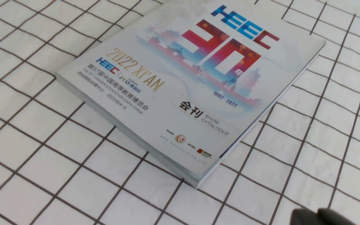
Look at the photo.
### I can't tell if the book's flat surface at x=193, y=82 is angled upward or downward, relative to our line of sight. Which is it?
up

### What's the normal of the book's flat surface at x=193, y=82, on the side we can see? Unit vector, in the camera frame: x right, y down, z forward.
x=0.14, y=-0.62, z=-0.78

